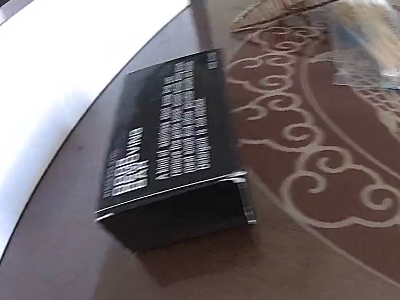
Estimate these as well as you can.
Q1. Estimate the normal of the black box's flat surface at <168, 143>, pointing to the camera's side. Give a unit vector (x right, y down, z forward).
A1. (-0.26, -0.69, -0.67)

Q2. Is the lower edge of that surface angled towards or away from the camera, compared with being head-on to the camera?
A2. Towards the camera

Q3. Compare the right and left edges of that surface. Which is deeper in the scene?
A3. The left edge

